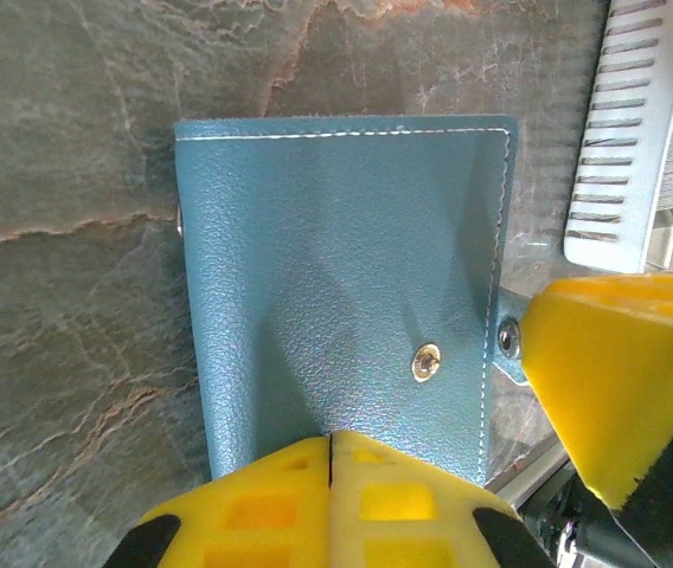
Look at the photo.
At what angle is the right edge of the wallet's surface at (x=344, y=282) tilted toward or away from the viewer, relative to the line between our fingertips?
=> 34° away
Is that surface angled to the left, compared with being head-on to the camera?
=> no
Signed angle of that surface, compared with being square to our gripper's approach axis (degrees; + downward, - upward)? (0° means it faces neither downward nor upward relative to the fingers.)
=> -10
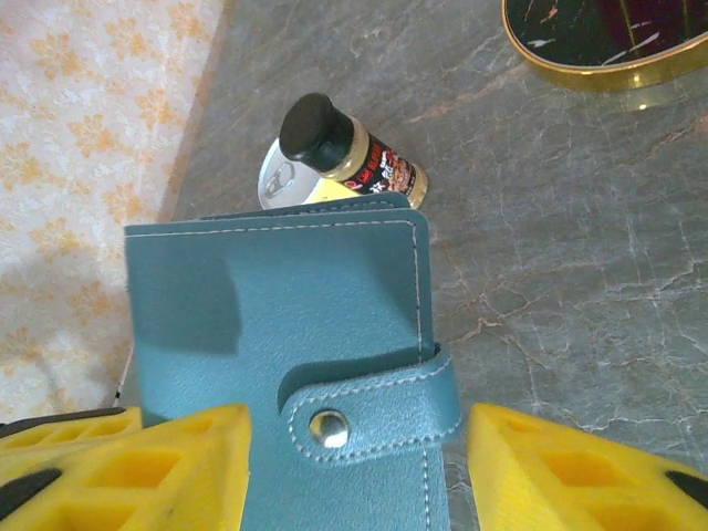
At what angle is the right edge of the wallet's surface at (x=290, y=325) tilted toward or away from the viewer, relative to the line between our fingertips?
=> 1° toward
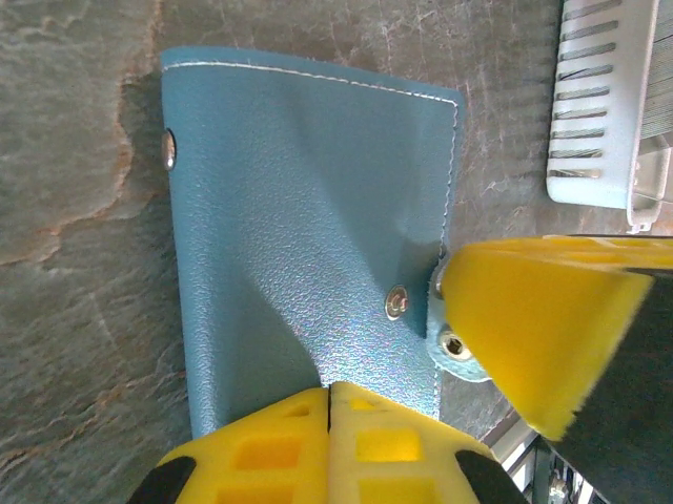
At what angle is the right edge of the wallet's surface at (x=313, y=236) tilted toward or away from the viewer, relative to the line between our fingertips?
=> 41° away
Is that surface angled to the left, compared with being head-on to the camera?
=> no
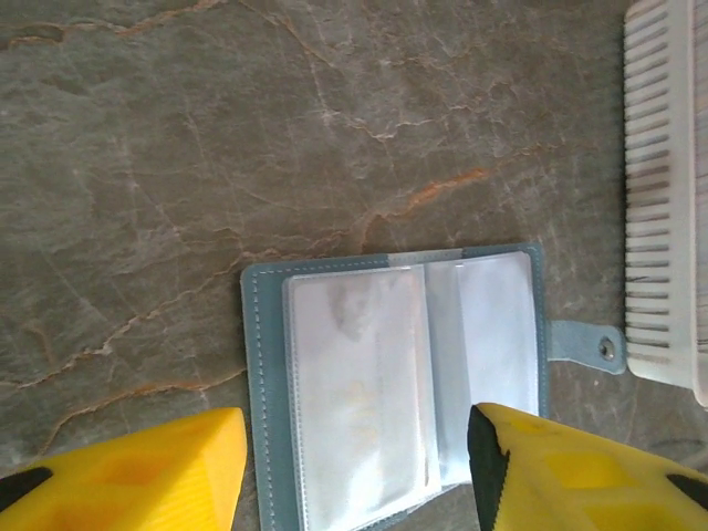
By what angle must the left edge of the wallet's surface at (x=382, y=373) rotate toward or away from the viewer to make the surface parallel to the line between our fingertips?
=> turn it 33° away from the viewer
